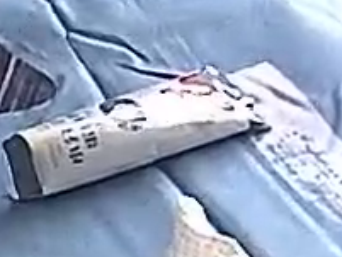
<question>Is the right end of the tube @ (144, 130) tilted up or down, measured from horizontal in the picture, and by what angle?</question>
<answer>18° up</answer>
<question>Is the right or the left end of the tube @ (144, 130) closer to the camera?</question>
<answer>the left end</answer>
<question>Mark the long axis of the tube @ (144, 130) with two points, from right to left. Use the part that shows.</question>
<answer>(281, 87) and (7, 174)</answer>
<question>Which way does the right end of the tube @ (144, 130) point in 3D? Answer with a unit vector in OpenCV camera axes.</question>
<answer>(0.72, -0.23, 0.65)</answer>
